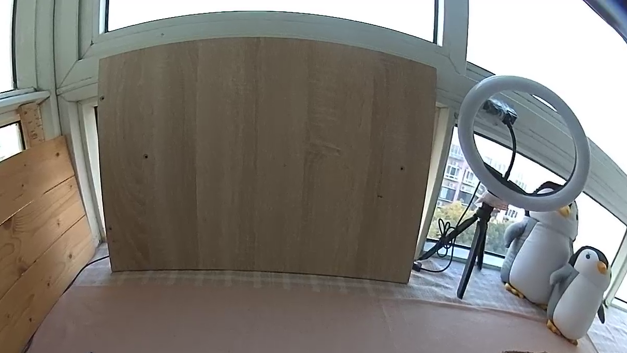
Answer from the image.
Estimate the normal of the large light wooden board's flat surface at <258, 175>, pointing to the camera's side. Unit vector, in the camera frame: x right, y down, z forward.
x=0.11, y=0.07, z=-0.99
